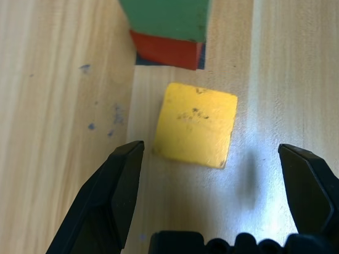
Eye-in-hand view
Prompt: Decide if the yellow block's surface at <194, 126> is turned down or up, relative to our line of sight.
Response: Up.

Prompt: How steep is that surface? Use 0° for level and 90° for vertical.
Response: 4°.

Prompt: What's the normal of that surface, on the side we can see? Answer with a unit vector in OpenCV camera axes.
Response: x=-0.17, y=-0.14, z=-0.98

